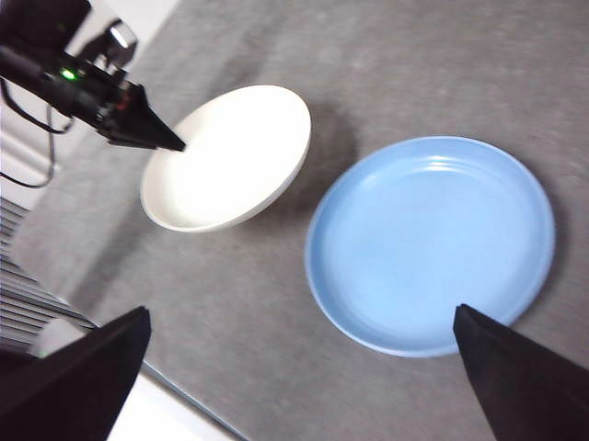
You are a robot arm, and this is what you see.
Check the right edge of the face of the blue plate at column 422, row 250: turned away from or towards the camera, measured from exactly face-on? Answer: Towards the camera
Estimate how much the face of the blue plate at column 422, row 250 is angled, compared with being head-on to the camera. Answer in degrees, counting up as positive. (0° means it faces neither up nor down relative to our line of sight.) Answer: 21
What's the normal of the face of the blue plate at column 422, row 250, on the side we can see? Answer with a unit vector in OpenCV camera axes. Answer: (-0.42, -0.42, -0.81)
